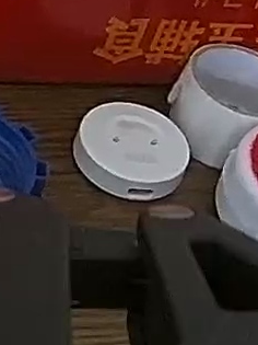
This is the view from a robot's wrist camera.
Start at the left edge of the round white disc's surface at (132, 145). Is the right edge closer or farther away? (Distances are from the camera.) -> Farther away
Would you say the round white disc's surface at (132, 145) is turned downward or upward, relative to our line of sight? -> Upward
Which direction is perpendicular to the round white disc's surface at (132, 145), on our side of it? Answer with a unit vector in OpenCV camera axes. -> (0.30, -0.69, -0.66)
